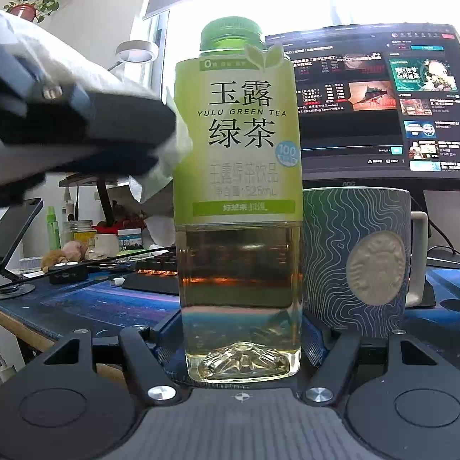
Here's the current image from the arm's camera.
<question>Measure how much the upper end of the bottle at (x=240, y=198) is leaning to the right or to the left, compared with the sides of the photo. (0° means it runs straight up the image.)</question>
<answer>left by 1°</answer>
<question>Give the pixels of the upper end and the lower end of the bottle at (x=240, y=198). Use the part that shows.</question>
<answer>(x=238, y=16) and (x=242, y=382)</answer>
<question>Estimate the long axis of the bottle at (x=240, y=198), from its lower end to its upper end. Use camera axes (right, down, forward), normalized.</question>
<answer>[-0.01, -1.00, 0.03]</answer>
